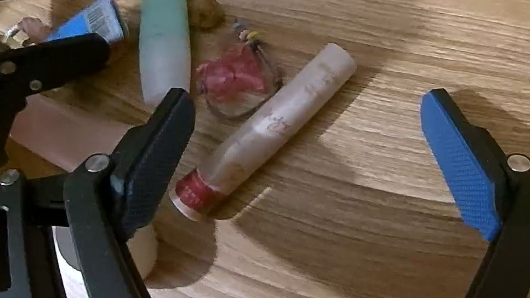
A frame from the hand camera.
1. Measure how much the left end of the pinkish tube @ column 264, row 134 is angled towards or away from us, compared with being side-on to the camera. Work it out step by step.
Ends: left column 179, row 211; right column 347, row 52
Axis, right to left (right, down, forward): x=-0.71, y=0.70, z=0.00
Result: 2 deg towards us.
